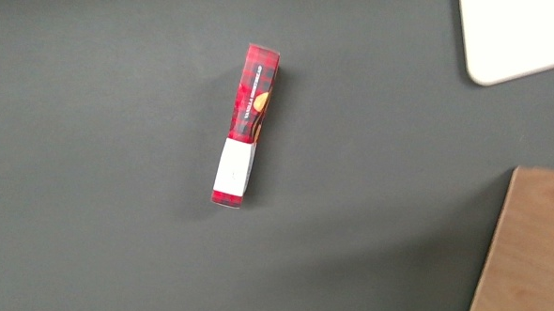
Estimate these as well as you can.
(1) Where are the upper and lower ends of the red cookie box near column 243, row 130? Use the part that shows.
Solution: column 265, row 48 and column 224, row 206
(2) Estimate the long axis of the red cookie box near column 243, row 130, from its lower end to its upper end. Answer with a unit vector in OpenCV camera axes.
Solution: (0.27, -0.96, -0.02)
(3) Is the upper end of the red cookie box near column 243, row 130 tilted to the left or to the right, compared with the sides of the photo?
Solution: right
